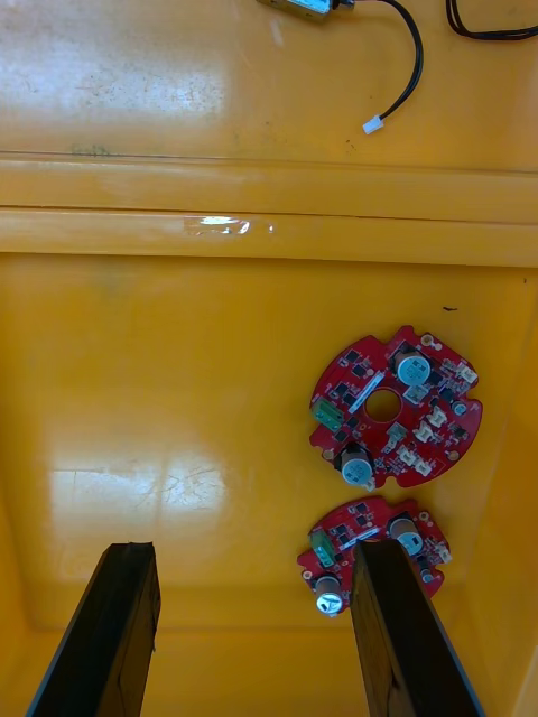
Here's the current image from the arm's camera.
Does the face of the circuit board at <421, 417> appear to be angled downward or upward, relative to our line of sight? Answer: Down
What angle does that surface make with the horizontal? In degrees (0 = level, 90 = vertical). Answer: 9 deg
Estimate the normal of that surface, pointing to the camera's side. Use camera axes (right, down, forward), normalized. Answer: [-0.08, 0.28, -0.96]
